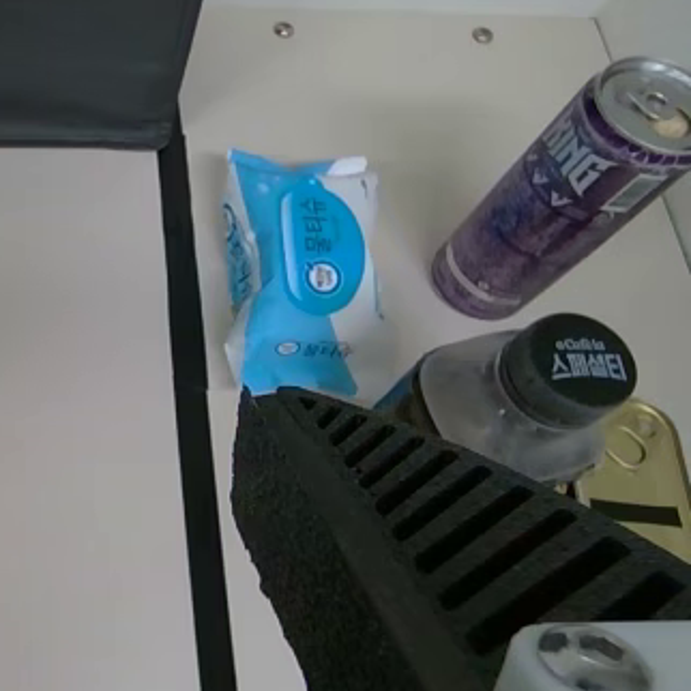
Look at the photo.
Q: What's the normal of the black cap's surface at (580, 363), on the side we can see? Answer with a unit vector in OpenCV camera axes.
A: x=0.33, y=-0.41, z=-0.85
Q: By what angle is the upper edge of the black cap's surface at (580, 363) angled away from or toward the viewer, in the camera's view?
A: 27 degrees away from the viewer
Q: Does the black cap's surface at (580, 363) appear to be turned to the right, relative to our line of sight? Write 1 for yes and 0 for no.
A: 1
